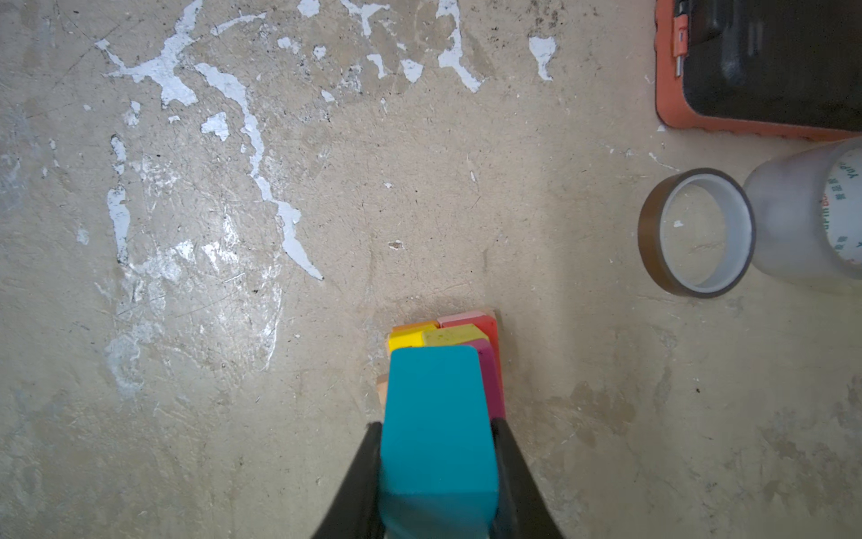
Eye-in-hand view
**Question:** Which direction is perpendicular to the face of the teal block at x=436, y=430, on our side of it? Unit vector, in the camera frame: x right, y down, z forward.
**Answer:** x=0.00, y=-0.79, z=-0.61

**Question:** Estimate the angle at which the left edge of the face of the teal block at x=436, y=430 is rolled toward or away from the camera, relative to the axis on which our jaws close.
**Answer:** 1° away from the camera.

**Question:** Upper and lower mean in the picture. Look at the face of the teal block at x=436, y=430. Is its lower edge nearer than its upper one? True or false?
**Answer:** True.

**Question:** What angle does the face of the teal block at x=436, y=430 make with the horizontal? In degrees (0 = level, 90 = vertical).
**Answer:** 54°.

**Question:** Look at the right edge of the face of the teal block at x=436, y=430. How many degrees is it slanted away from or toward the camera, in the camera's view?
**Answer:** 1° away from the camera.

